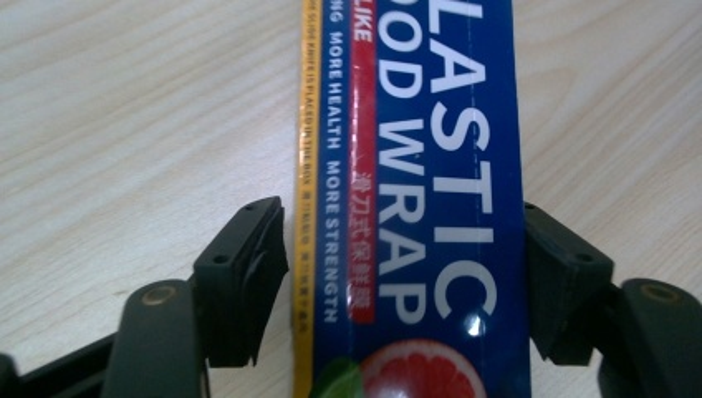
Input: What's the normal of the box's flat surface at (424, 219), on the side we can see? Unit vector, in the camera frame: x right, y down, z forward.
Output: (0.13, -0.18, -0.98)
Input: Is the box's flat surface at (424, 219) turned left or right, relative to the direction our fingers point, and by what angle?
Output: 8 deg right.
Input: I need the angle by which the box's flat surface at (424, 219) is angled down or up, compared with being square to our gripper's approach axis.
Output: 28 deg up.
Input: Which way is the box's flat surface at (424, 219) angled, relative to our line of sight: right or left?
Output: Right.
